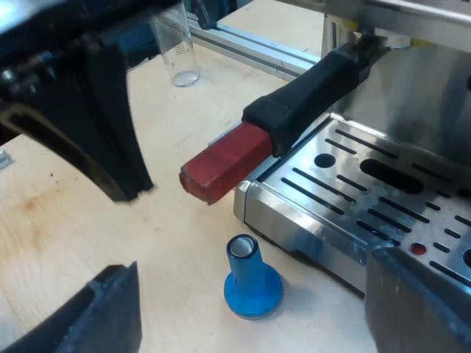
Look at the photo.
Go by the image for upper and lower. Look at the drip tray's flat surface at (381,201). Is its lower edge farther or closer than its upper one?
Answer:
Closer
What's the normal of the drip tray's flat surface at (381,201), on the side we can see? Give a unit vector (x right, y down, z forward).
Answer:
x=-0.18, y=-0.70, z=-0.69
